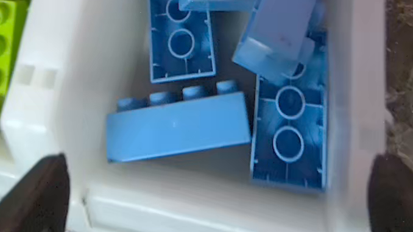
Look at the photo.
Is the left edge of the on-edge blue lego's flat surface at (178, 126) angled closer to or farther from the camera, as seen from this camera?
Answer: farther
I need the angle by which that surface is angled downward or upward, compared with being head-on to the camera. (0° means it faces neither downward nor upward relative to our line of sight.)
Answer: 6 deg down
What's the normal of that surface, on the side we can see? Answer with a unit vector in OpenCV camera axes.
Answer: [-0.16, 0.08, -0.98]
